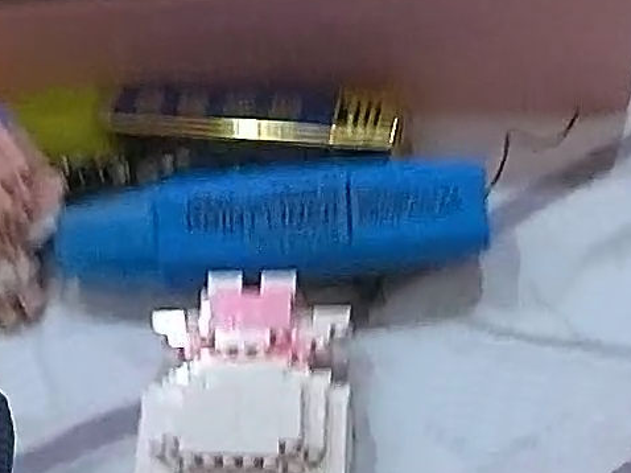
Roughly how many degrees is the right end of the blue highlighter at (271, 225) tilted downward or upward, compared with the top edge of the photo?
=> Upward by 5°
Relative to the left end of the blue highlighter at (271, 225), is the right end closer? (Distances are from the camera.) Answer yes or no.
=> Yes
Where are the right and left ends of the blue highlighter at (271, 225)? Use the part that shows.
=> (489, 203) and (53, 244)
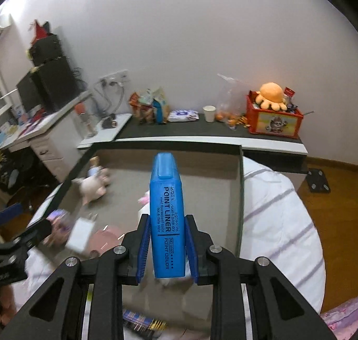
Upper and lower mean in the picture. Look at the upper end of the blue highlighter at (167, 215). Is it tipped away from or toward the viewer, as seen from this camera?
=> Away from the viewer
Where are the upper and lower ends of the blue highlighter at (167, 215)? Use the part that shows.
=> (163, 152) and (172, 277)
